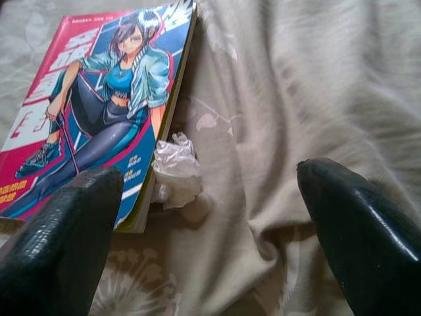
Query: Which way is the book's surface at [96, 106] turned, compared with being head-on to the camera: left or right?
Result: left
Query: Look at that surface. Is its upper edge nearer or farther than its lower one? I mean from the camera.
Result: farther
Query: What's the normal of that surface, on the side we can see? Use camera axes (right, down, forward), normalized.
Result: [-0.25, -0.37, -0.90]
